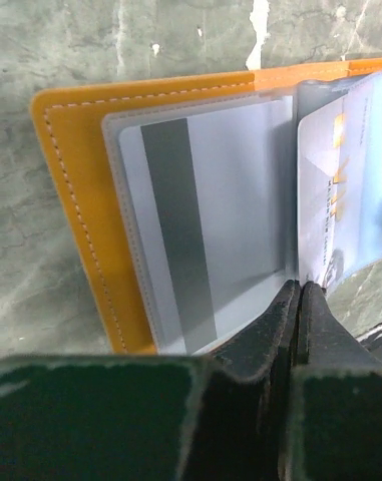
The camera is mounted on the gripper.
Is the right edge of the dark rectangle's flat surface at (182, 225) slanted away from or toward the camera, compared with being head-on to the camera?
away from the camera

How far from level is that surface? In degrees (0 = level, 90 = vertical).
2 degrees

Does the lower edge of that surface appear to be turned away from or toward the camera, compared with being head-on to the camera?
away from the camera

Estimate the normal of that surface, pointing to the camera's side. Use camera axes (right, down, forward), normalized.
(0.43, 0.43, -0.79)

